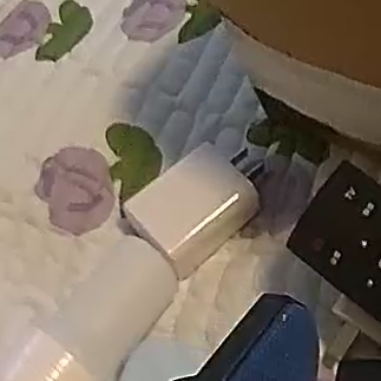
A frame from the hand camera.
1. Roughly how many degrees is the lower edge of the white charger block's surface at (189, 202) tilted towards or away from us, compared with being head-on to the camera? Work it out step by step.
Normal (right, down, forward): [-0.17, -0.57, -0.80]
Result: towards by 35°
